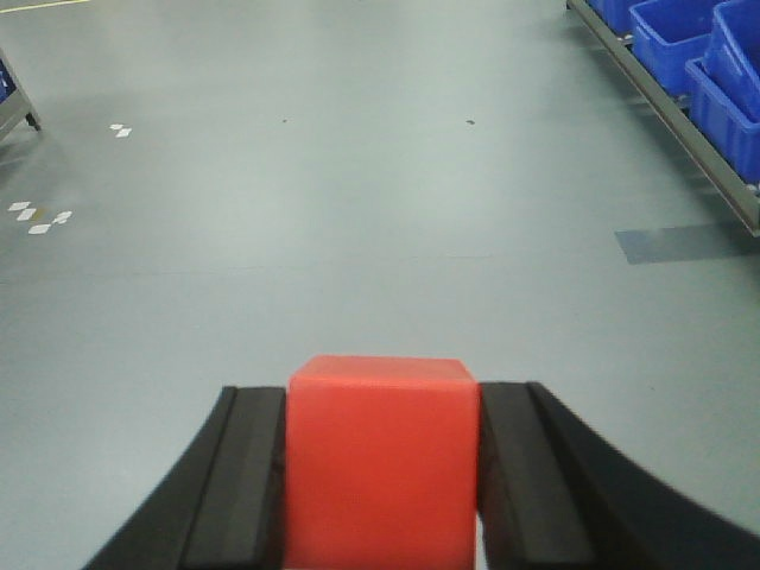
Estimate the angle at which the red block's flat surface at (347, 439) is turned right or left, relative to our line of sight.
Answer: Left by 3°.
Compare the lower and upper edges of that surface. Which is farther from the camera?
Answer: Lower.
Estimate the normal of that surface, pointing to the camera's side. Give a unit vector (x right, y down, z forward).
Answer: (0.00, 0.10, -1.00)
